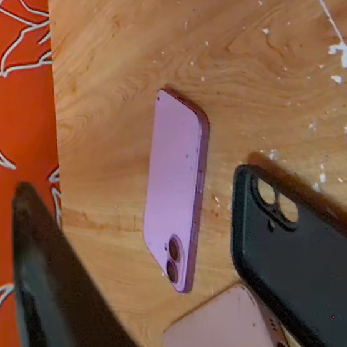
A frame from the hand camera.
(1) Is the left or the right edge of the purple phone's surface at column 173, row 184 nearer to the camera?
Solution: right
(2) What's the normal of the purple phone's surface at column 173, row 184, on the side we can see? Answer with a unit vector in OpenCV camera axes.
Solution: x=-0.87, y=0.03, z=-0.49
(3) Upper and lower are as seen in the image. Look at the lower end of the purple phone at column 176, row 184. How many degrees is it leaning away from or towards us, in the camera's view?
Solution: 19° away
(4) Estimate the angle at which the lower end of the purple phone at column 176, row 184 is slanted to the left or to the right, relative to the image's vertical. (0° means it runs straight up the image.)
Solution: 3° left
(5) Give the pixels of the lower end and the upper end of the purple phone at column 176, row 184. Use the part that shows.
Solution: column 170, row 289 and column 180, row 91
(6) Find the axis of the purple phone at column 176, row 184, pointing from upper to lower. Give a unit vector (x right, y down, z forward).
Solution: x=-0.14, y=0.94, z=0.30
